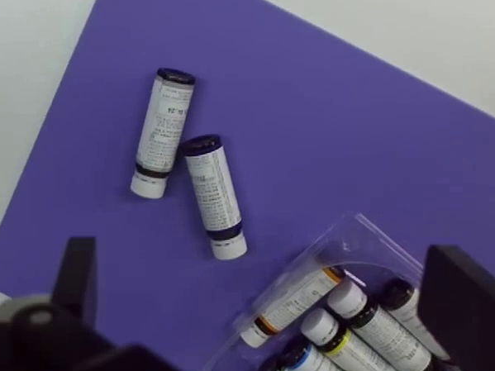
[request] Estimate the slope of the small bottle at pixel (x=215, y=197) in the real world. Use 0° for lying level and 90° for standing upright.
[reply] 1°
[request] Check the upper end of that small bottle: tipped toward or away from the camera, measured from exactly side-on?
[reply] Toward
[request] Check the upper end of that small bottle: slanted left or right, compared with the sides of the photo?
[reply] Left
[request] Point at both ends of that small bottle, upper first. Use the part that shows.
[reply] (x=199, y=136) and (x=232, y=259)
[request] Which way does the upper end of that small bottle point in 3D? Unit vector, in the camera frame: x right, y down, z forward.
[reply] [-0.23, -0.93, -0.29]
